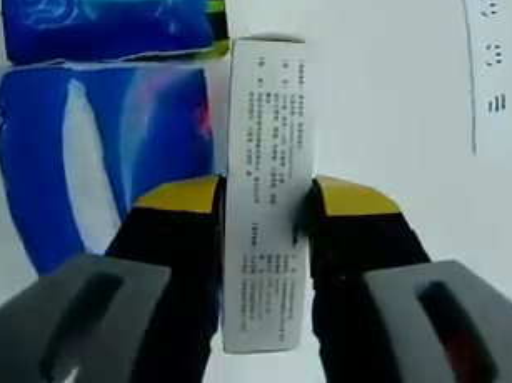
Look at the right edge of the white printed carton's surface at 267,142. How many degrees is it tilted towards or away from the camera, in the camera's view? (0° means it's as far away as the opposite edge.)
8° away

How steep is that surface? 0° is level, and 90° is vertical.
12°

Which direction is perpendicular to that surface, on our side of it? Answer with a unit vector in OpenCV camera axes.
(0.11, 0.20, -0.97)

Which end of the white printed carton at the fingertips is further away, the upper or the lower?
Lower

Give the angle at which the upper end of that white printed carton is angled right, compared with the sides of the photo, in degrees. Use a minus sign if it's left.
3

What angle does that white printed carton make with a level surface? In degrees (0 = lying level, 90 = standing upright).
5°

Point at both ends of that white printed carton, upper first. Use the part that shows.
272,38 and 256,355

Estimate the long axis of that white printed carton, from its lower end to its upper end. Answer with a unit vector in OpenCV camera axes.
(0.05, -0.97, -0.23)

